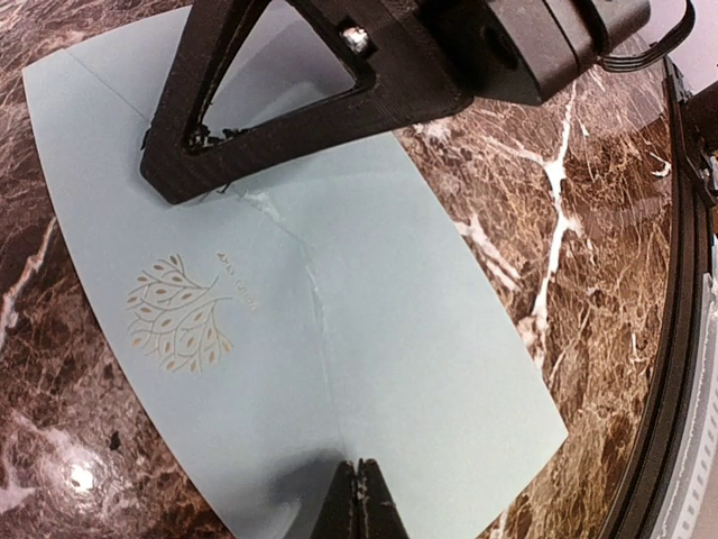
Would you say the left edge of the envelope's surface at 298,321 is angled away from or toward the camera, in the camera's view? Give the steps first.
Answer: Normal (right, down, forward): [0.35, -0.26, -0.90]
Result: toward
